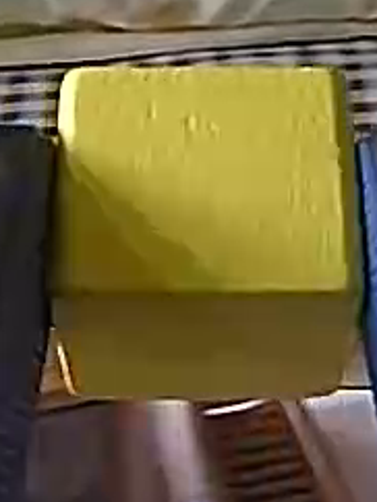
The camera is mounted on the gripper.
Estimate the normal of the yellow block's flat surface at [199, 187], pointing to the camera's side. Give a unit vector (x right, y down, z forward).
(-0.02, -0.31, -0.95)
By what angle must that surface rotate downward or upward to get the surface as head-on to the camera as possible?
turn it down by 21°
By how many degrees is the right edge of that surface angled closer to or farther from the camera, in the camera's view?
closer by 1°
